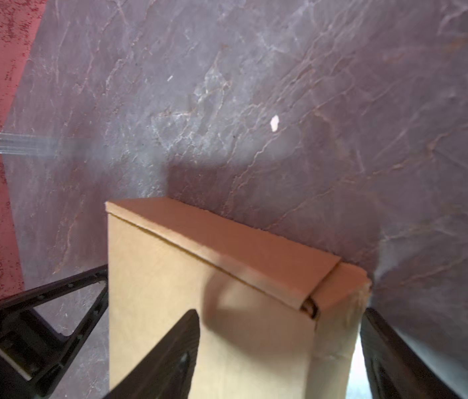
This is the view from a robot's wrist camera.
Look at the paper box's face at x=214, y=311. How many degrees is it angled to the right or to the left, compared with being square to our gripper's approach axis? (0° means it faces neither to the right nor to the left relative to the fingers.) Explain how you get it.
Normal (right, down, forward): (-0.67, 0.09, -0.74)
Fingers: (0.16, -0.47, 0.87)
Result: 34° to the left
